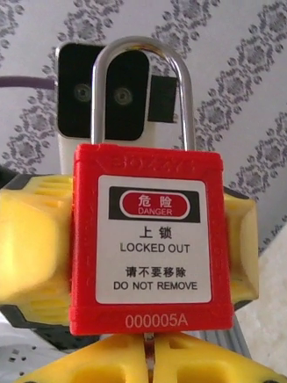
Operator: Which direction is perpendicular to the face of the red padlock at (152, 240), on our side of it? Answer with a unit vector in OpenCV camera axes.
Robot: (0.16, -0.29, -0.94)
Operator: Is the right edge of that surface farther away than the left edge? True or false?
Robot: true
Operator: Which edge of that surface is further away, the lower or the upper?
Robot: upper
